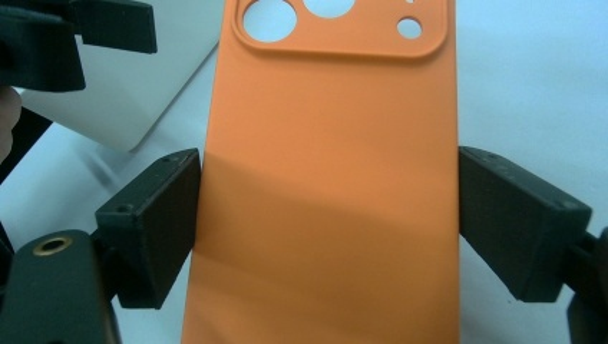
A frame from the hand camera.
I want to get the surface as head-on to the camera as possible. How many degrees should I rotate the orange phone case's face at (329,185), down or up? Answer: Turn it down by 3°
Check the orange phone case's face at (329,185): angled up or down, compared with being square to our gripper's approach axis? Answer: Up
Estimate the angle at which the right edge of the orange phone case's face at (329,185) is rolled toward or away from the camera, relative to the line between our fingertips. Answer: Toward by 3°
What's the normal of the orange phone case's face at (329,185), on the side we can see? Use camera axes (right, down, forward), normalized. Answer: (-0.05, -0.10, -0.99)
